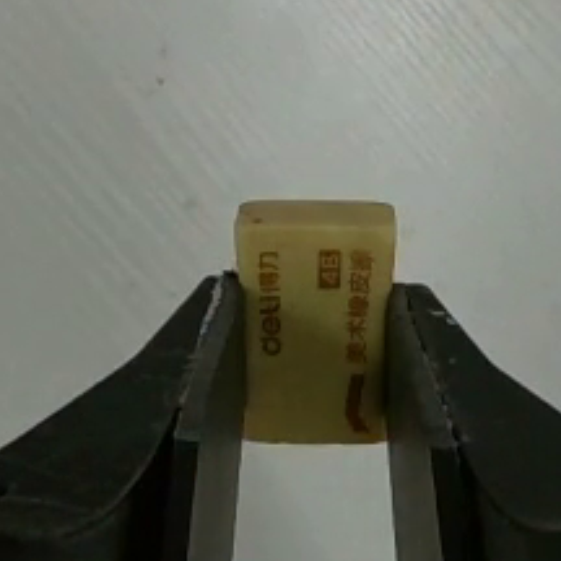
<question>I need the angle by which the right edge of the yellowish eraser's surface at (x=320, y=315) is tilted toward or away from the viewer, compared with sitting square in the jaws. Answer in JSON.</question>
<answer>{"direction": "toward", "degrees": 1}</answer>
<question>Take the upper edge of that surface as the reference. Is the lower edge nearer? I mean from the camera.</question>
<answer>no</answer>
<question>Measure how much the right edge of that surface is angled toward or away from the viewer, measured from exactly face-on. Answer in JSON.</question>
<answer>{"direction": "toward", "degrees": 2}</answer>
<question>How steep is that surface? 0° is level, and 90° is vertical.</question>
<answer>22°</answer>
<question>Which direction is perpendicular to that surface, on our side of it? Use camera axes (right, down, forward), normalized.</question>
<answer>(-0.06, 0.31, -0.95)</answer>
